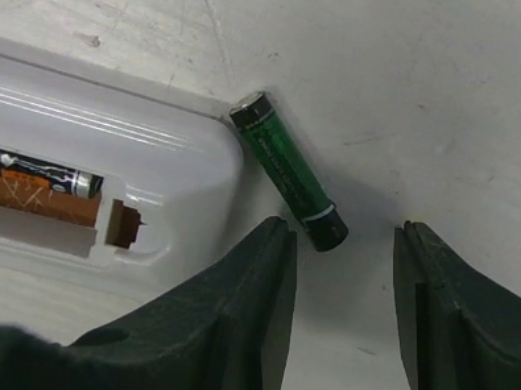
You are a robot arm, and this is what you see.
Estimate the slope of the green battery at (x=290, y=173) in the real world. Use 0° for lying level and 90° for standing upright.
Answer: 1 degree
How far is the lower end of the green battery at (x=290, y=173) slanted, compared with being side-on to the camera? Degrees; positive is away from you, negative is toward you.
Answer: 19
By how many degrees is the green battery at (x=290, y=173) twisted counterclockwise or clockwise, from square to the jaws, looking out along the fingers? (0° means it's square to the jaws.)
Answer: 30 degrees counterclockwise
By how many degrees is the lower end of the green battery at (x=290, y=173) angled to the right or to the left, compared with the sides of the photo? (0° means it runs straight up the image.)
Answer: 31 degrees to the right
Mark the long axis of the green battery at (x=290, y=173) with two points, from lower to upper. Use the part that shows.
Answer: (x=335, y=247) and (x=246, y=98)
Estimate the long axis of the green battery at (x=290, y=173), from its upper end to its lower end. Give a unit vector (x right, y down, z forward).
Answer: (0.50, 0.80, 0.32)
